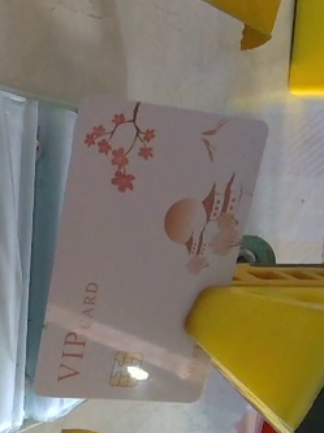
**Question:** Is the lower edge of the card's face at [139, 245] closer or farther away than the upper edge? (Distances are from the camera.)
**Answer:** Farther away.

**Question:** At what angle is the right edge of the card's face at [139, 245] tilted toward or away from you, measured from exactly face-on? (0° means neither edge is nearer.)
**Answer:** Away from me by 28 deg.

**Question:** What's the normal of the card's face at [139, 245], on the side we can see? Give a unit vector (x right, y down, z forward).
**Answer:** x=0.49, y=0.18, z=-0.85

